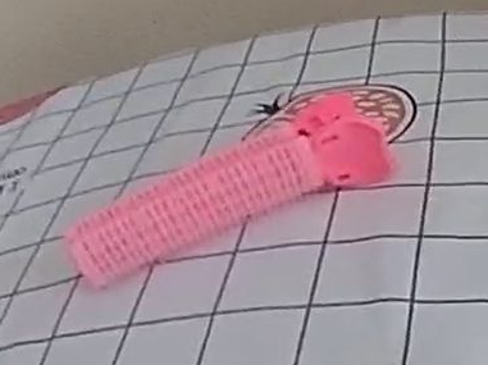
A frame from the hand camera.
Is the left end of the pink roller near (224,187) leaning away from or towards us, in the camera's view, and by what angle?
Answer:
Towards by 2 deg
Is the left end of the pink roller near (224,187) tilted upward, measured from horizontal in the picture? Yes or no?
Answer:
No
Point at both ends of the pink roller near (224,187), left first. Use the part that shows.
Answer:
(75,267) and (380,123)
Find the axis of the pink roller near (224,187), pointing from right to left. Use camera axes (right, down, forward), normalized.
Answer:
x=-0.89, y=0.46, z=-0.06
